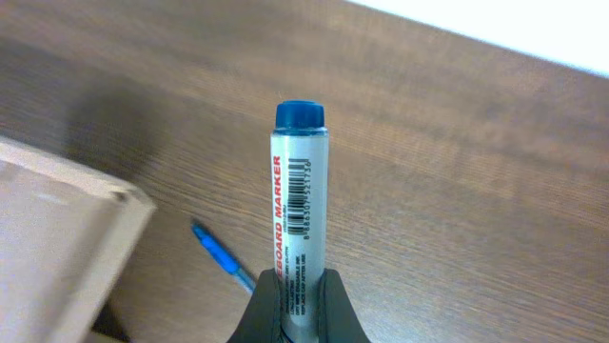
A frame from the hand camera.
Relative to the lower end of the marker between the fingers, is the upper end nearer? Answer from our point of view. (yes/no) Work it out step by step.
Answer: Ends: upper (299, 100); lower (302, 342)
Axis, lower to upper (right, down, forward): [-0.01, -0.97, -0.25]
Result: yes
